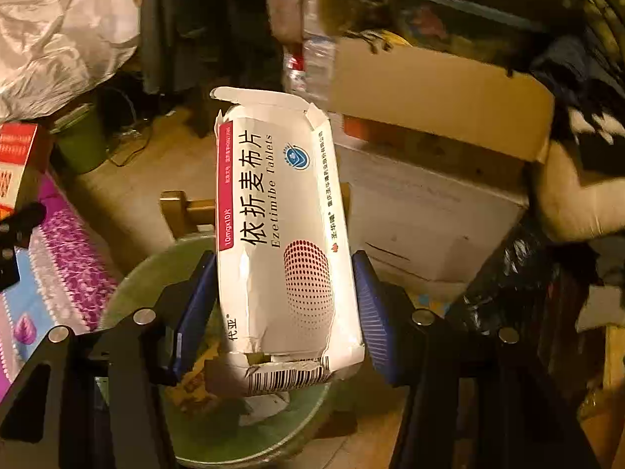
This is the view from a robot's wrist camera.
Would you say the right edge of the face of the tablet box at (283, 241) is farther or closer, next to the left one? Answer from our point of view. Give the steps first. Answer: Normal (right, down, forward): x=0.51, y=-0.32, z=-0.80
Result: farther
